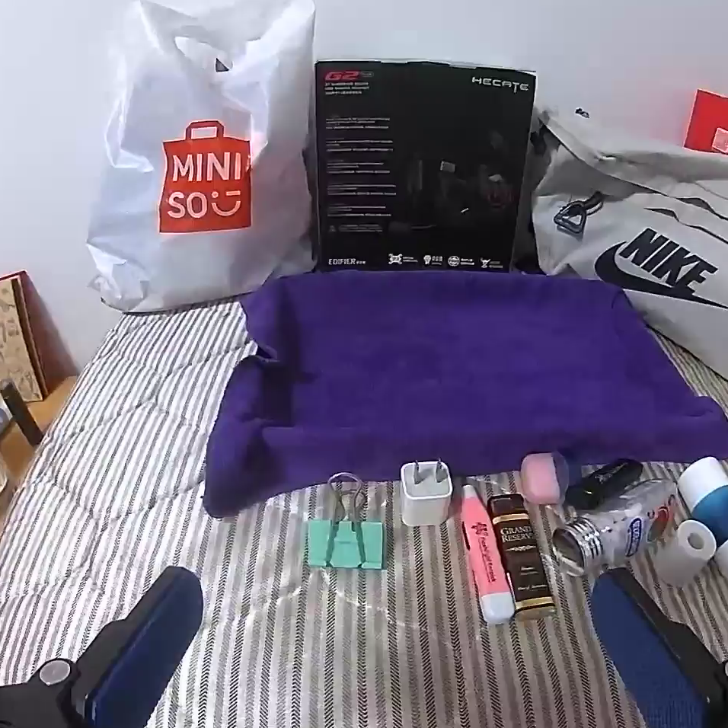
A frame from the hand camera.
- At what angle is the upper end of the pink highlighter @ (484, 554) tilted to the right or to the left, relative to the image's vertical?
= 15° left.
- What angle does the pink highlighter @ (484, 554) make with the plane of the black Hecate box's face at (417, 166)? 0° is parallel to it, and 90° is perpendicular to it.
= 85°.
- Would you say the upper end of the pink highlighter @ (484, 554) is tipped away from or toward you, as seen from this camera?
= Away.
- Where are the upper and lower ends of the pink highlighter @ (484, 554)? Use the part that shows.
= (465, 485) and (501, 623)
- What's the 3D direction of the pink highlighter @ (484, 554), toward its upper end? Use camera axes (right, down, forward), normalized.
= [-0.07, -0.59, 0.80]
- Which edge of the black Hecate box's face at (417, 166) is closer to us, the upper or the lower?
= Upper.
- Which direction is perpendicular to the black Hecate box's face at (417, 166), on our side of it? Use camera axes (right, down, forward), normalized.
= [-0.02, 0.59, -0.81]
